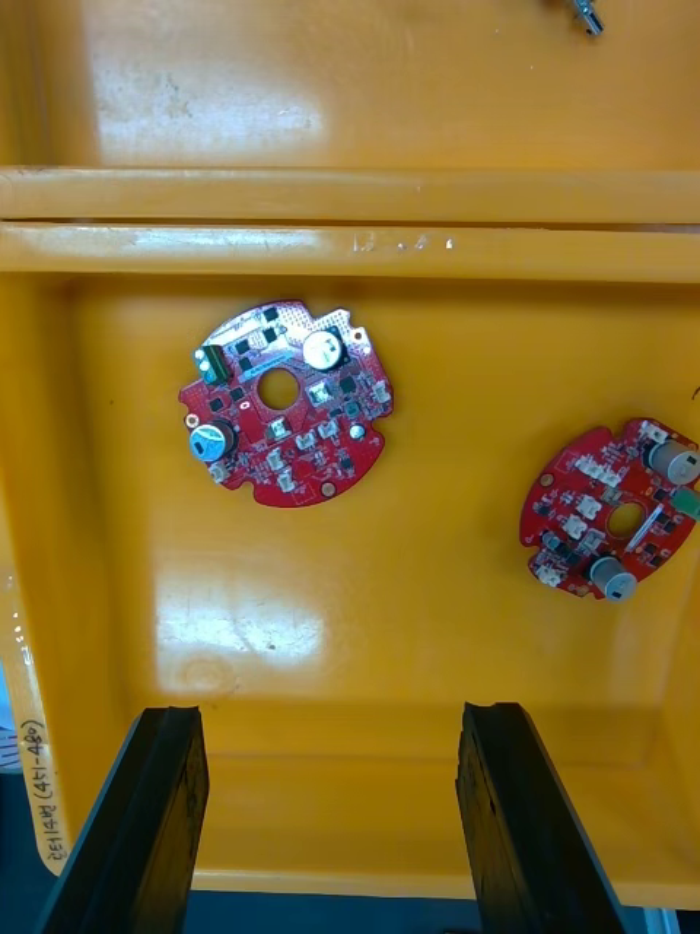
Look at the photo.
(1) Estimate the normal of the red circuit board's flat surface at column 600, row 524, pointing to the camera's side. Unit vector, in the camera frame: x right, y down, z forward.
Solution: (0.15, 0.41, -0.90)
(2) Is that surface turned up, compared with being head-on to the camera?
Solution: no
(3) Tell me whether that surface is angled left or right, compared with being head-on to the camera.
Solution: right
